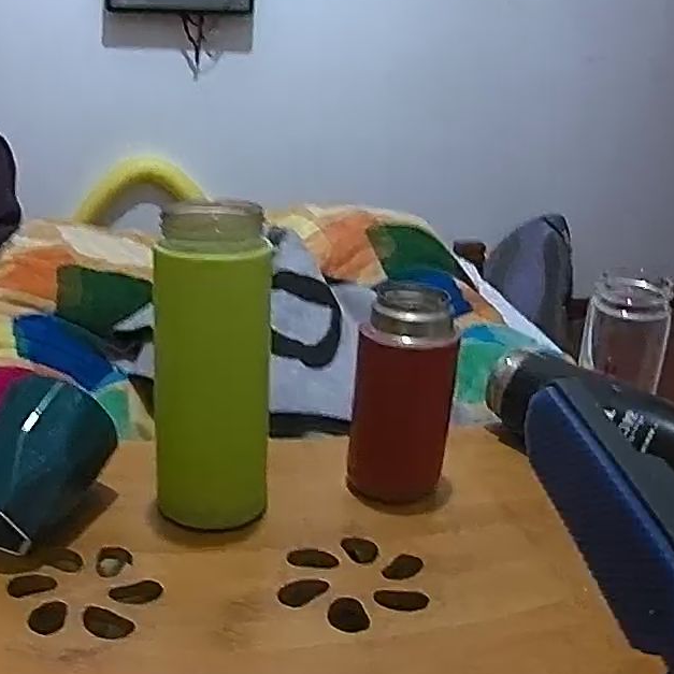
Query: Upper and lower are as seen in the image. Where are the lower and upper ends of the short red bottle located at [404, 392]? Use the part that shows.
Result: [387, 502] and [417, 281]
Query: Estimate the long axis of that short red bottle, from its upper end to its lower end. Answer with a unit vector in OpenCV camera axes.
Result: (-0.09, 0.95, 0.30)
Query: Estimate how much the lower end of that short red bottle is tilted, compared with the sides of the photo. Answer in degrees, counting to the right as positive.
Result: -8
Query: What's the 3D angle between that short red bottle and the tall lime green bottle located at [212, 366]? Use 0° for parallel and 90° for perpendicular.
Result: 3°
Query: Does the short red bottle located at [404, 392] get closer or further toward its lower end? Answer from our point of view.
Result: further
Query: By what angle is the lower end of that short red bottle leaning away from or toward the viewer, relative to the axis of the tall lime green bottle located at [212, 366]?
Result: 2° toward the viewer
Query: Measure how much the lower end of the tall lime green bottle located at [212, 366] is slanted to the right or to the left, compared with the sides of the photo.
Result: 1° to the left
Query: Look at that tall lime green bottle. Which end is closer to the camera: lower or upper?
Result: the upper end
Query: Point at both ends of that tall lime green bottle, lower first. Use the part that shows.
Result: [211, 530] and [215, 201]
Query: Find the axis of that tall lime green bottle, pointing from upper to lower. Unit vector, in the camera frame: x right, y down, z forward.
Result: (-0.06, 0.94, 0.34)
